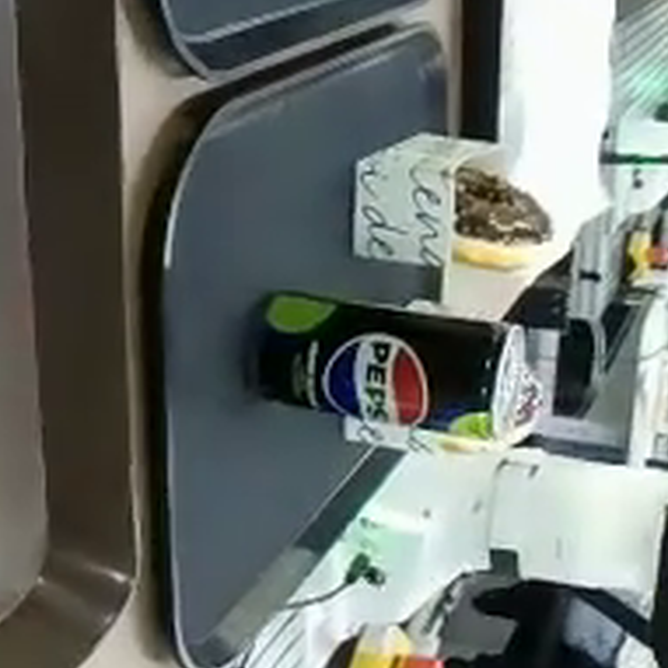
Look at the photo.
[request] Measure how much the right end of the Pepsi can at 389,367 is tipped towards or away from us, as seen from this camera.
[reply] 18° towards
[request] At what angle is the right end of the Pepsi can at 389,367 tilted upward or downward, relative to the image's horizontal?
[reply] 9° down
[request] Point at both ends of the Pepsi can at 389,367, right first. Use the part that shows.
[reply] 524,387 and 254,346
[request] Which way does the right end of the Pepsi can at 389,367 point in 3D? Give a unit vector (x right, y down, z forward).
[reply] (0.93, 0.14, -0.35)
